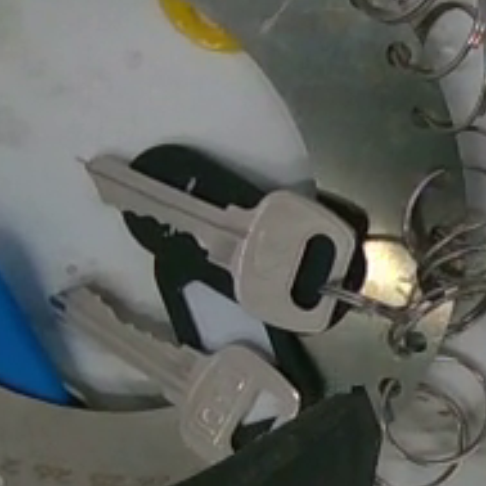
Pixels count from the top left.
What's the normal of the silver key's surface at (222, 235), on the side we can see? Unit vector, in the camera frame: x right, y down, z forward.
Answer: x=-0.47, y=0.16, z=-0.87
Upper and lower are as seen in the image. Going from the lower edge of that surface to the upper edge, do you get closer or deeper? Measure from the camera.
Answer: closer
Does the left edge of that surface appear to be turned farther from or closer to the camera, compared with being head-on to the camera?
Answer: farther
